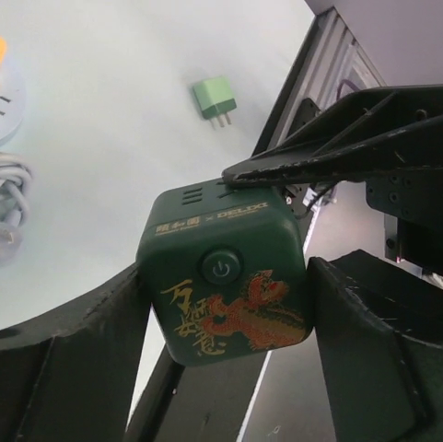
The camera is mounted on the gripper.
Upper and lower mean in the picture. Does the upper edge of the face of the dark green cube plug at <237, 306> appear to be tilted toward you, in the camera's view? yes
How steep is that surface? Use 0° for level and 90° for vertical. 42 deg
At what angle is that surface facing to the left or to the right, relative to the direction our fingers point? to the right by 3 deg
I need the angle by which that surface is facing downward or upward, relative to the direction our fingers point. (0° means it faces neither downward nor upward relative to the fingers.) upward by 30 deg
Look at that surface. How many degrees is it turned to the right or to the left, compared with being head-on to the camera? to the right by 4 deg
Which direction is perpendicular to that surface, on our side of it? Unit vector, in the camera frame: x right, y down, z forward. x=0.02, y=0.34, z=-0.94
